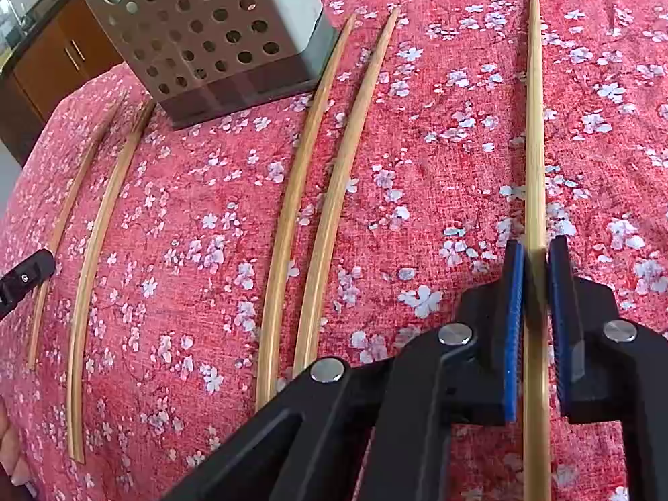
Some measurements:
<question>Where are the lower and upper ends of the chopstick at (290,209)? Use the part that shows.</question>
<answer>(264,410) and (352,14)</answer>
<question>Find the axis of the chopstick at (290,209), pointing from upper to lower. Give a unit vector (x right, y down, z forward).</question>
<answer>(-0.14, 0.89, -0.43)</answer>
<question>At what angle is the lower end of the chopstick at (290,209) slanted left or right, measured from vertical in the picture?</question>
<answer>left by 12°</answer>
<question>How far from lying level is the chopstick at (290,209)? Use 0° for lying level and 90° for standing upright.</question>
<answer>0°</answer>
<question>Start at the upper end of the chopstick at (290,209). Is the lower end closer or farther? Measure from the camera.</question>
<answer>closer</answer>
